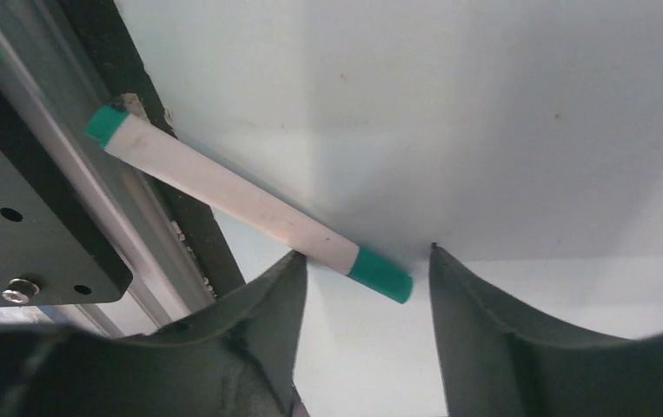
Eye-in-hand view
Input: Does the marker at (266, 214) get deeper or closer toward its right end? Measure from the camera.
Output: deeper
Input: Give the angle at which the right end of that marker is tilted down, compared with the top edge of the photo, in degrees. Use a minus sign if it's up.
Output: 29
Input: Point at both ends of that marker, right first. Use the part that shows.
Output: (410, 292) and (91, 118)
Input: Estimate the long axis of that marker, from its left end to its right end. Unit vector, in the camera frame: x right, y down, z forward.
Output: (0.81, 0.49, 0.31)
